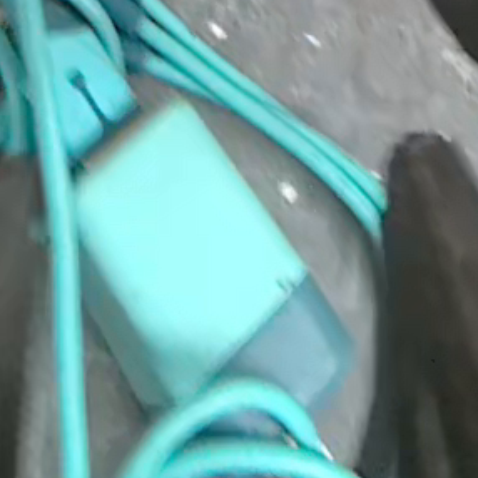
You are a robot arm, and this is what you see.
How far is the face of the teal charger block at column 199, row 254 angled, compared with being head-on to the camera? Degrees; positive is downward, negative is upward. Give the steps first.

Normal (right, down, forward): [0.14, -0.06, -0.99]
Result: -3

